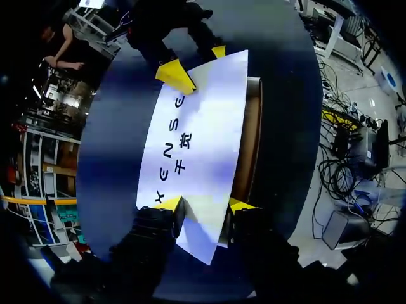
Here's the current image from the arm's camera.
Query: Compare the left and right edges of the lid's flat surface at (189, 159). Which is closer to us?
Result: the right edge
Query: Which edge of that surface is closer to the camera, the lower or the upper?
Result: the lower edge
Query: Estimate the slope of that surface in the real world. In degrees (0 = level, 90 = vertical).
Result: 16 degrees
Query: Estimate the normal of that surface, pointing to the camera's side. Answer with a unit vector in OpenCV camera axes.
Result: [-0.57, -0.20, -0.80]
